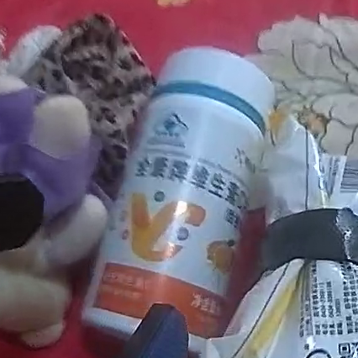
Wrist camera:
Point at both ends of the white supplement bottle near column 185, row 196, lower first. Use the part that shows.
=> column 152, row 343 and column 226, row 51
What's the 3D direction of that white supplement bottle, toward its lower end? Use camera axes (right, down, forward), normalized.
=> (-0.25, 0.90, -0.35)
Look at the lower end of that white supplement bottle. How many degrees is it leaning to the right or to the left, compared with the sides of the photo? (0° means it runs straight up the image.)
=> To the left by 14 deg
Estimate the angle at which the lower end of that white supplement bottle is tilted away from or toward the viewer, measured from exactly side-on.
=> Toward the viewer by 21 deg
